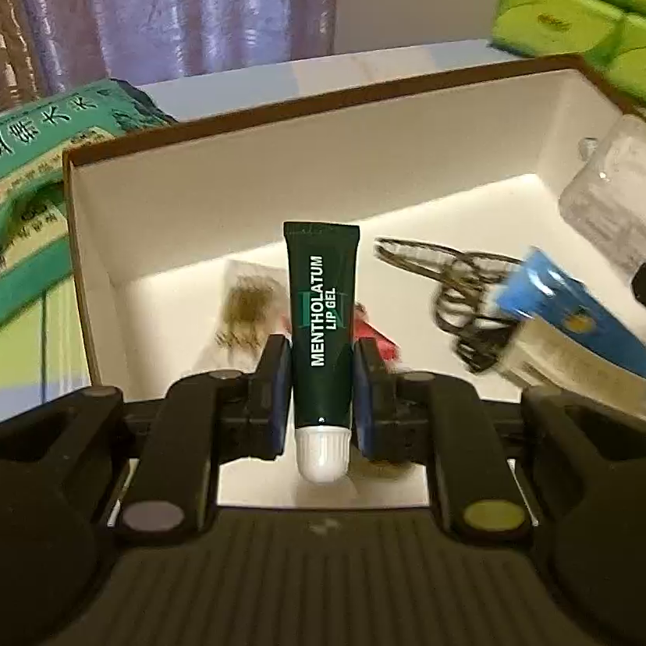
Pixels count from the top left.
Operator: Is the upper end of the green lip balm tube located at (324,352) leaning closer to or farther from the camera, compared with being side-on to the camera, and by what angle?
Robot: Closer by 7 degrees.
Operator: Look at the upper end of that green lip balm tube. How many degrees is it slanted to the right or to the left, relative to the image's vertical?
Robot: Left by 1 degree.
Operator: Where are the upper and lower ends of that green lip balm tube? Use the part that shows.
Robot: (321,221) and (327,483)
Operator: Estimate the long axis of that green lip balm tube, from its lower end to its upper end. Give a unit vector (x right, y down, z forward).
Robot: (-0.02, -1.00, -0.07)
